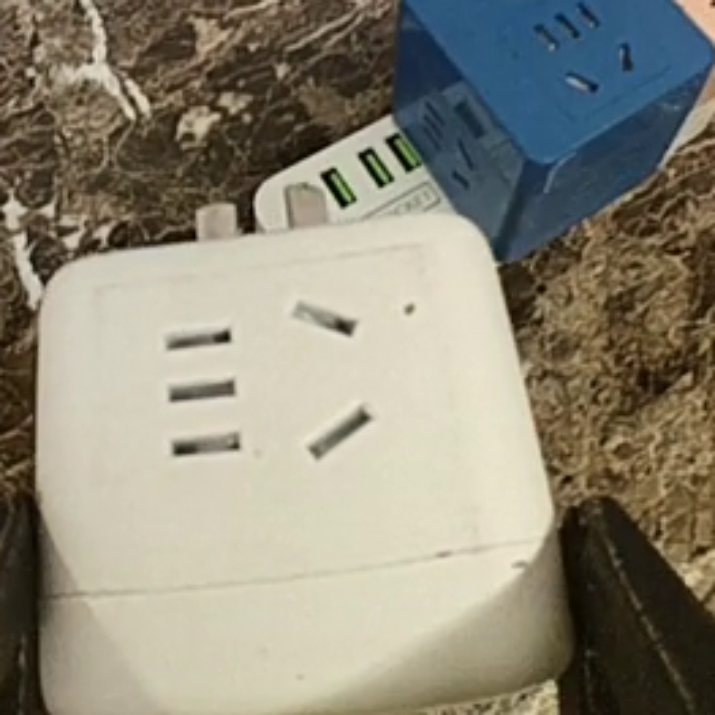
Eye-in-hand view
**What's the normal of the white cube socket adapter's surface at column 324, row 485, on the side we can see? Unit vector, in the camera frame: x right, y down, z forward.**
(-0.01, -0.38, -0.93)

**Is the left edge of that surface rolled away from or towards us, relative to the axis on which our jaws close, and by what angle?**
3 degrees away

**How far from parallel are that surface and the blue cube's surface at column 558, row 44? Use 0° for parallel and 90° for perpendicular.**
7 degrees

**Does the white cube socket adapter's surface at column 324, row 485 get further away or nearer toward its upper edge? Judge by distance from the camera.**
further away

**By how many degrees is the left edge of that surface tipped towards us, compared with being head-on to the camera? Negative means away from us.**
-2

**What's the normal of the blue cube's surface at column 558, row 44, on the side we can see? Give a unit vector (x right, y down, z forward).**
(0.00, -0.27, -0.96)

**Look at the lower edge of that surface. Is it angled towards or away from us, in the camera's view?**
towards

